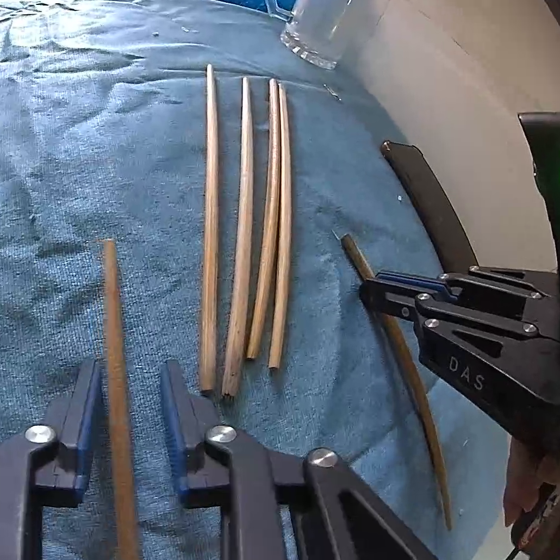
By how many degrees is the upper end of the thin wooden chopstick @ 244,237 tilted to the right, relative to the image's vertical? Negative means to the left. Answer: 3
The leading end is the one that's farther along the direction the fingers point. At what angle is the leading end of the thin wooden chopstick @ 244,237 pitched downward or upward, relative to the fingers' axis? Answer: up by 51 degrees
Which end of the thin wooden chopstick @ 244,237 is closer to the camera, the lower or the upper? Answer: lower
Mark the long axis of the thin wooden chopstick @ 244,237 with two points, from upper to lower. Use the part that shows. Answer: 245,77 and 226,396
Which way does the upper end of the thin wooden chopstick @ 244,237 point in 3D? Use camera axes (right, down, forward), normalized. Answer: (0.03, -0.89, 0.46)
